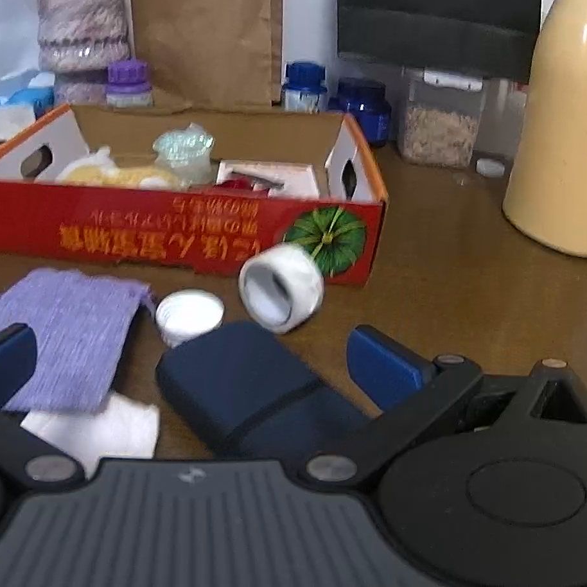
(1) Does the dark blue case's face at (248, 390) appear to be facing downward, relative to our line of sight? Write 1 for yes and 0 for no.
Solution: 0
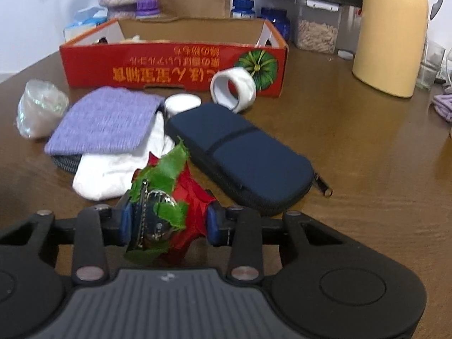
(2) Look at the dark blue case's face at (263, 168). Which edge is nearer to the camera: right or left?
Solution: the left edge
